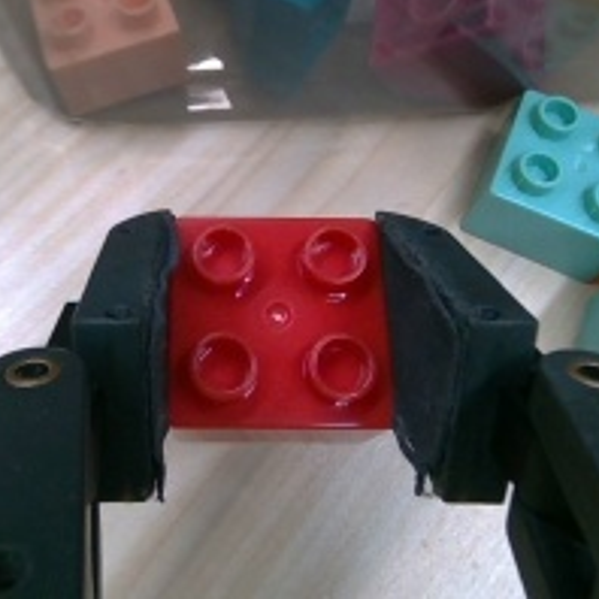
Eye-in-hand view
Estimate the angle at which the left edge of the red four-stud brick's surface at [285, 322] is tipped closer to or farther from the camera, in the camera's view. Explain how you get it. Normal (right, down, forward): (0.13, -0.37, -0.92)
Result: 7 deg closer.
